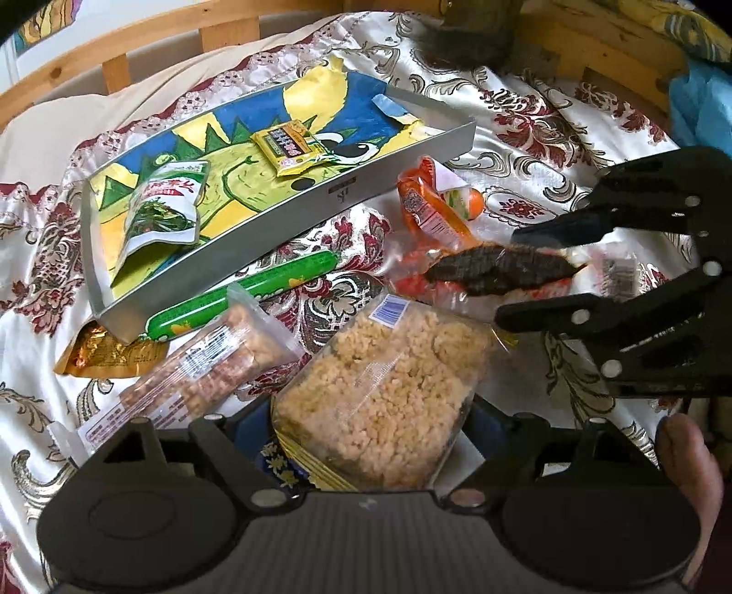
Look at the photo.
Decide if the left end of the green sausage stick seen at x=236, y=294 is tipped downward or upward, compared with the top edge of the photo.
Down.
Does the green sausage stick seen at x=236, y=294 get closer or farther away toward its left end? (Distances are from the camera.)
Closer.
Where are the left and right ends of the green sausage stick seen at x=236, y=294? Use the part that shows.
x=138, y=337 and x=337, y=256
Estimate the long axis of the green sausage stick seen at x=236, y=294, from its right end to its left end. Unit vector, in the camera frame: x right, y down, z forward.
(-0.76, 0.34, -0.55)
